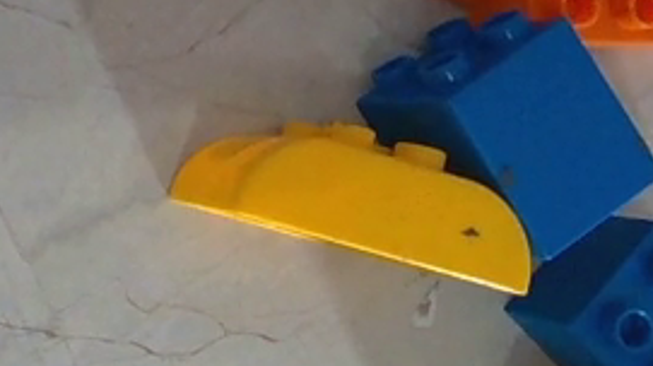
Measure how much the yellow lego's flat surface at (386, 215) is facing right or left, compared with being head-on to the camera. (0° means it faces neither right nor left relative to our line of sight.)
Right by 34 deg.
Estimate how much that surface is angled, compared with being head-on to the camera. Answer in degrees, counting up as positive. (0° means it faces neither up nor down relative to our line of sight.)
-5
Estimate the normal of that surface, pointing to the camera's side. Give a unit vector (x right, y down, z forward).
[0.51, 0.05, -0.86]
